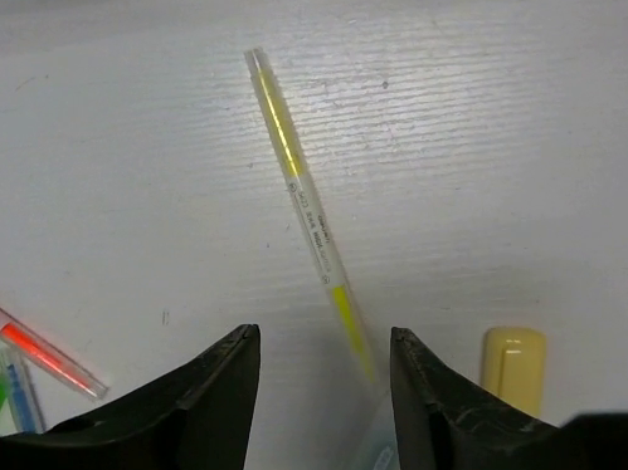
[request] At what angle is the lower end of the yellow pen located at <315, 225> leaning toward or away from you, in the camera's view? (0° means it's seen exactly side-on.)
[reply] 0 degrees
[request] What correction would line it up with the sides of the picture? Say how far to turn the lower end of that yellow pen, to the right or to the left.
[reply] turn it 20 degrees to the left
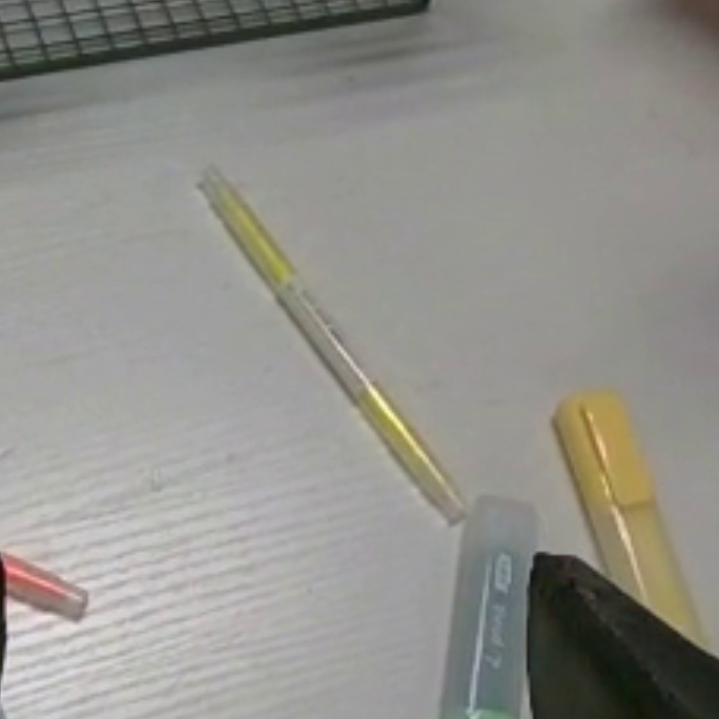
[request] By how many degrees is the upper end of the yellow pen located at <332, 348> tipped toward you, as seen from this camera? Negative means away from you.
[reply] -16
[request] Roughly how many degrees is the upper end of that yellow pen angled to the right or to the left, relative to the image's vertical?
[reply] 36 degrees to the left
